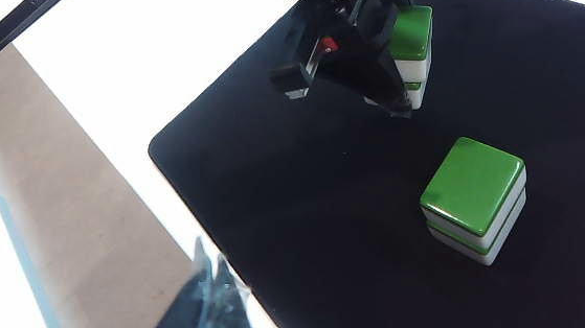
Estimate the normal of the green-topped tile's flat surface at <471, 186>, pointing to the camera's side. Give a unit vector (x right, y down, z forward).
x=-0.38, y=-0.49, z=-0.79
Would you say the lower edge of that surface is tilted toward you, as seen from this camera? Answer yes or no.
Yes.
